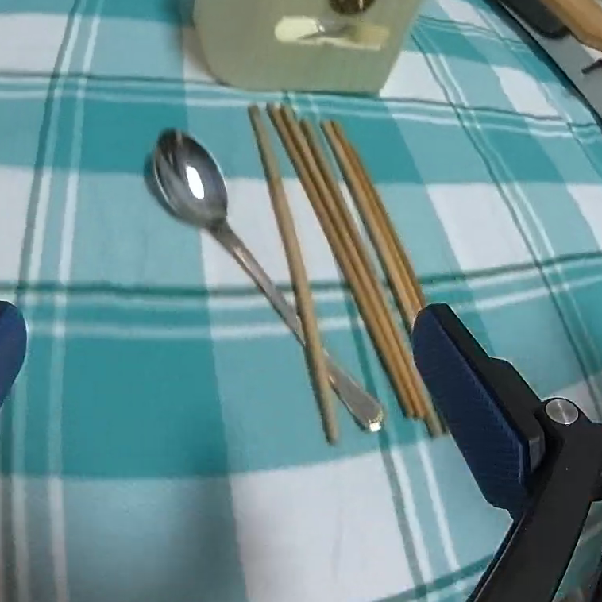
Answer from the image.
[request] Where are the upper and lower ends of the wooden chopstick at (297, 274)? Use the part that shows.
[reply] (254, 103) and (335, 443)
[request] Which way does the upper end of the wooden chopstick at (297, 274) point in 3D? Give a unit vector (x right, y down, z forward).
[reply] (-0.21, -0.88, 0.43)
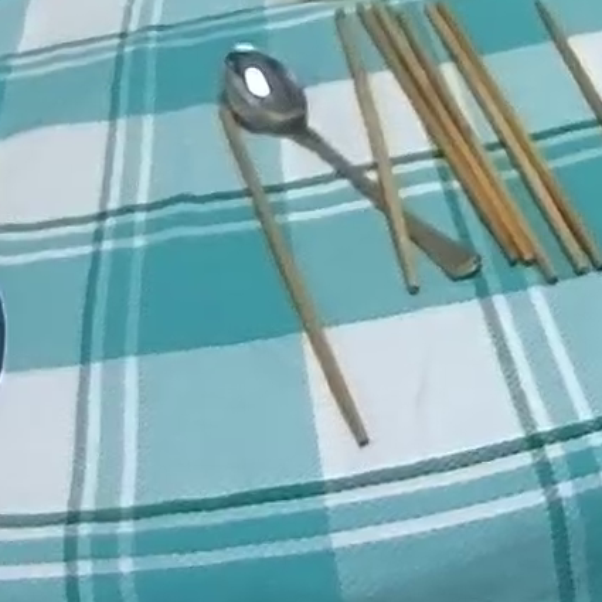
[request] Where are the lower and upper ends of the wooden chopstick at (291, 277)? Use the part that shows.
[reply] (364, 445) and (222, 105)
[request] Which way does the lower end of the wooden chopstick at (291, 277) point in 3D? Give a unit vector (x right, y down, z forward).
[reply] (0.29, 0.70, -0.66)
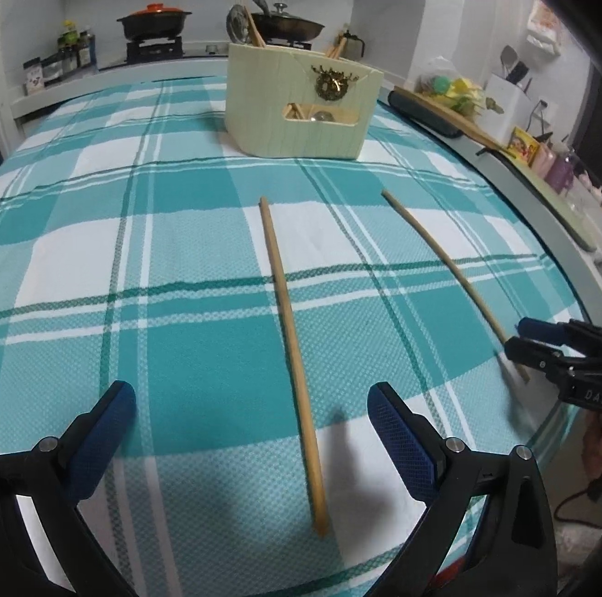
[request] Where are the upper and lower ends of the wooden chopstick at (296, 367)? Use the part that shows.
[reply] (260, 197) and (322, 536)
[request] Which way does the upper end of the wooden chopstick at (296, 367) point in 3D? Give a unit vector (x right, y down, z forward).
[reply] (-0.20, -0.80, 0.56)
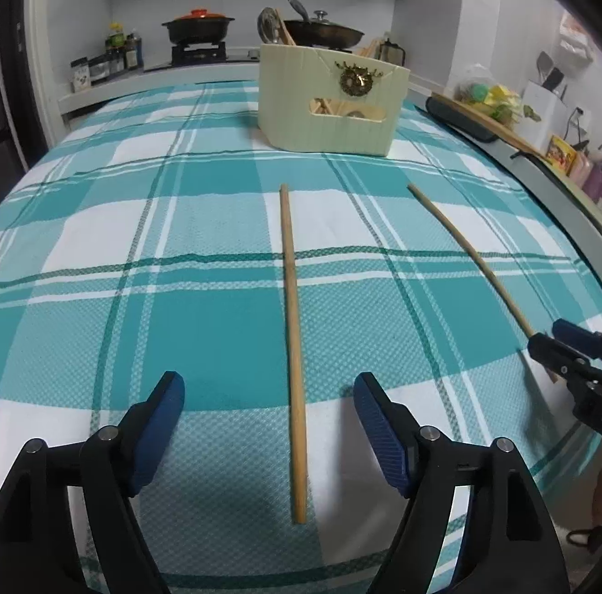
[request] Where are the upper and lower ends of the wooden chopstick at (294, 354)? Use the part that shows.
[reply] (282, 183) and (300, 524)
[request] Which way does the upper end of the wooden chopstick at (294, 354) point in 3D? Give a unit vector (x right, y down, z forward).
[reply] (-0.07, -0.78, 0.62)
